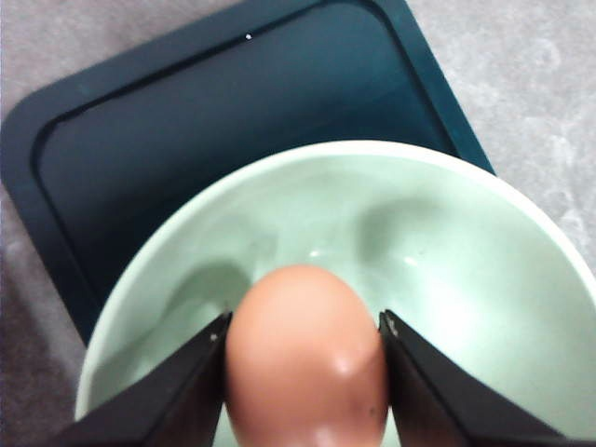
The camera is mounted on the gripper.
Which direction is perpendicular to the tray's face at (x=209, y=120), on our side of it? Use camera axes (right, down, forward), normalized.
[0.07, -0.07, -1.00]
